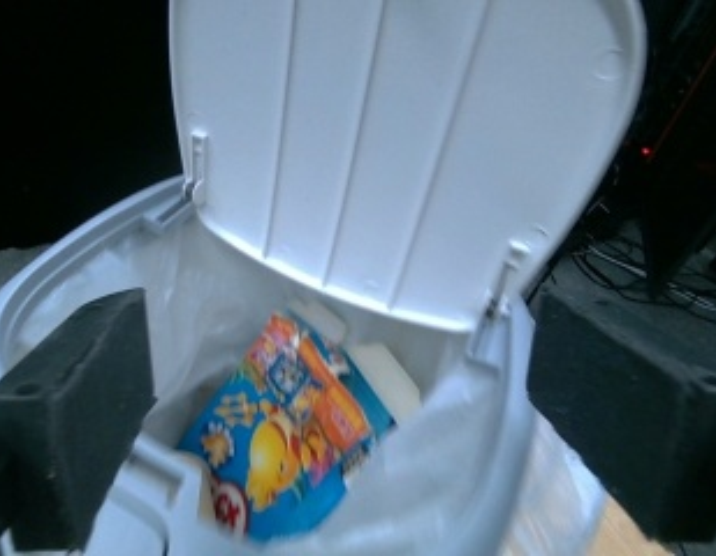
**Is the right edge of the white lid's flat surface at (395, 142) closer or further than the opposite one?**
Closer.

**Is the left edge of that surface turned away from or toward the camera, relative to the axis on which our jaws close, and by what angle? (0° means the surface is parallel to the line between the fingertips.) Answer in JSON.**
{"direction": "away", "degrees": 29}

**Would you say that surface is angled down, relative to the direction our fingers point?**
Yes.

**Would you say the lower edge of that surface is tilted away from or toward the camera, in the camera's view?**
Away.

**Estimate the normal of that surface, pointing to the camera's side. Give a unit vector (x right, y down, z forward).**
(-0.40, 0.47, -0.79)

